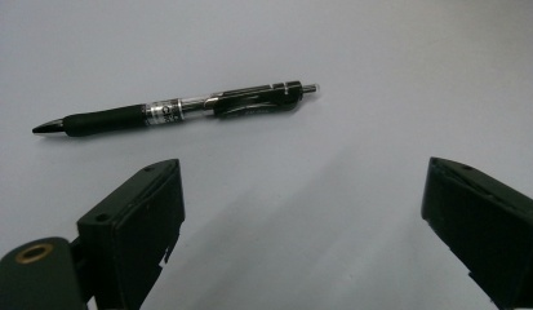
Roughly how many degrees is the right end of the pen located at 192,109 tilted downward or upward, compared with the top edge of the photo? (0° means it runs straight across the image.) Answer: up by 8 degrees
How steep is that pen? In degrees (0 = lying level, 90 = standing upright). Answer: 1 degree
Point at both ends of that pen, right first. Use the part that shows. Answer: 318,91 and 32,131
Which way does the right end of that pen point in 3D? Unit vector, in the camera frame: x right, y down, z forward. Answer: [0.98, -0.16, 0.12]
